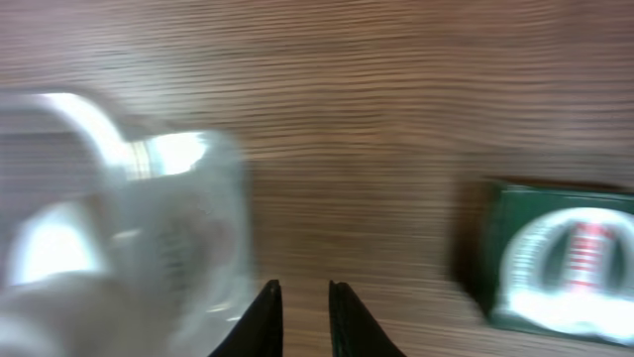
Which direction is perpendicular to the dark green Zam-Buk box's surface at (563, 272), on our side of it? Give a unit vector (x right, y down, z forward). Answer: (-0.18, 0.18, -0.97)
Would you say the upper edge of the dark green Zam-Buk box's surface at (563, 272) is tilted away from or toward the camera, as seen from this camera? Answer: toward the camera
